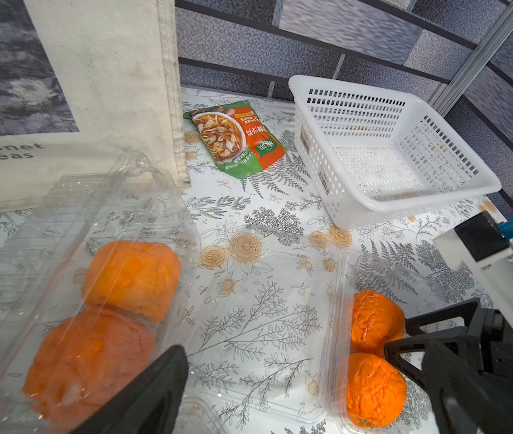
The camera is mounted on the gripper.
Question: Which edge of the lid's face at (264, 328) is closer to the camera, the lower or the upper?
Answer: The lower edge.

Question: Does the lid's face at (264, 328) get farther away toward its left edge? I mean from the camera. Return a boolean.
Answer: False

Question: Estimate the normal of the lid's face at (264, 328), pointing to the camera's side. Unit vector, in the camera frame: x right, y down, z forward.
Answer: [0.19, -0.58, -0.79]

